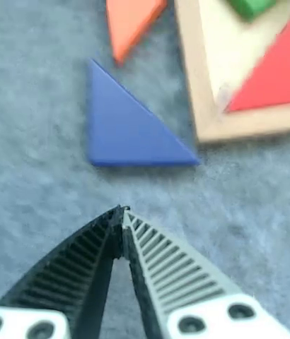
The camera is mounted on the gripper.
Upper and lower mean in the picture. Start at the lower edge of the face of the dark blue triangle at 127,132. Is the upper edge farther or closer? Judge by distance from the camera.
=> farther
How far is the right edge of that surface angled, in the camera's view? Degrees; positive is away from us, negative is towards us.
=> -5
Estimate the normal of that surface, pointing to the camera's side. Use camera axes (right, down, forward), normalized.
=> (-0.04, -0.09, -1.00)
